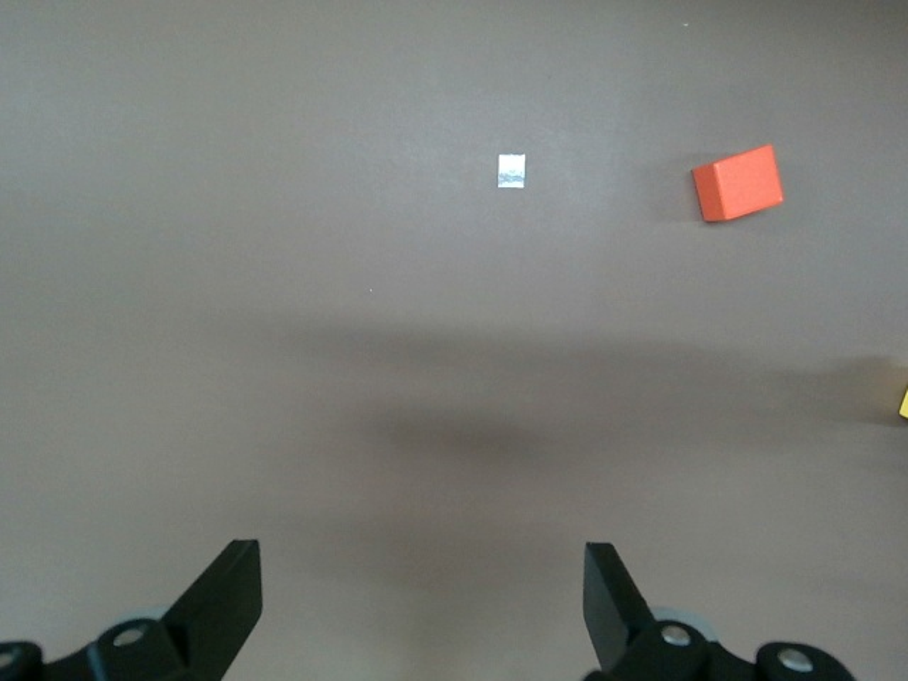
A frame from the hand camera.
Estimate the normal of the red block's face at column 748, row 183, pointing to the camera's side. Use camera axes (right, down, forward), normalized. (-0.03, 0.20, -0.98)
